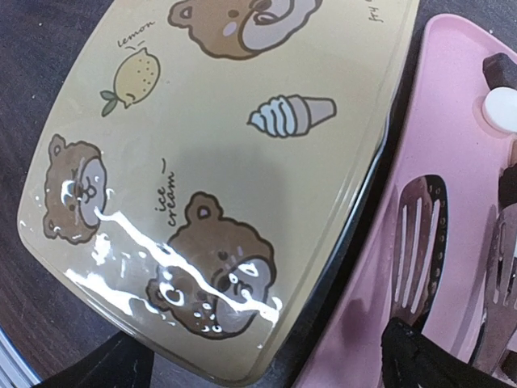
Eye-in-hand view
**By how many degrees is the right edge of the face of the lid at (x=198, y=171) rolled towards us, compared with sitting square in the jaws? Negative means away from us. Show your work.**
Normal (right, down, forward): [-0.12, -0.10, -0.99]
Line between the fingertips: [1.00, -0.02, -0.03]
Result: 5

